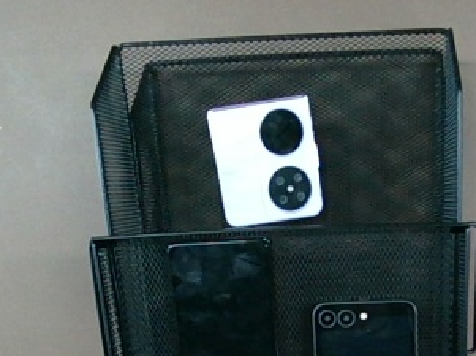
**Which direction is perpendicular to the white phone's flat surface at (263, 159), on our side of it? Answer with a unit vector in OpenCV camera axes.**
(-0.12, 0.13, -0.98)

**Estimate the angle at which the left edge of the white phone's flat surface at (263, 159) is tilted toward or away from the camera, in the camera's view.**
away from the camera by 5 degrees

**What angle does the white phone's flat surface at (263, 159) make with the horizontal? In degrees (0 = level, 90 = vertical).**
9 degrees

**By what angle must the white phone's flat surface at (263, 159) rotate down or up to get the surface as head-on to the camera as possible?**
turn it up by 6 degrees

